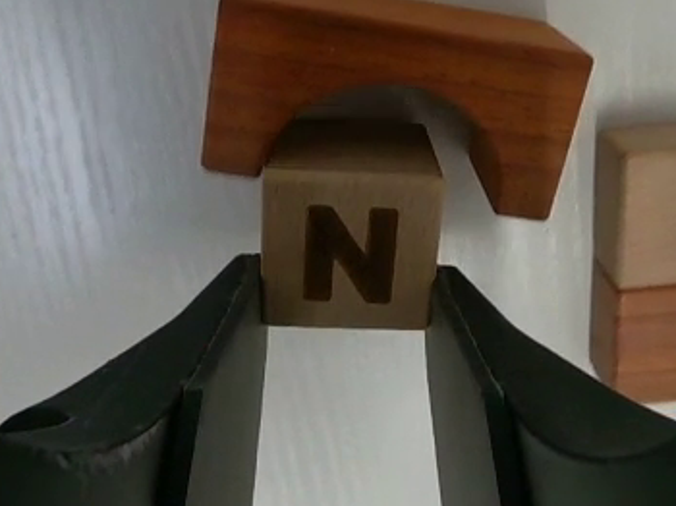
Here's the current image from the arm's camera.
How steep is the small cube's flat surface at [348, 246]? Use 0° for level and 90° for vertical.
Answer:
1°
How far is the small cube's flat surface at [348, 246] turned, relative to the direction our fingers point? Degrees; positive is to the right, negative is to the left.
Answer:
2
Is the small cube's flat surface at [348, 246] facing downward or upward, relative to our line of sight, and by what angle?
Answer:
26° down
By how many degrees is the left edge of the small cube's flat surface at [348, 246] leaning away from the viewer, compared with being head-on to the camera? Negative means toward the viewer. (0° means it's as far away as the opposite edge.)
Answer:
-2
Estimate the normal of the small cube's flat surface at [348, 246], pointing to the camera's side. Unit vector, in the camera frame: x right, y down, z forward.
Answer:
x=0.01, y=0.45, z=-0.89
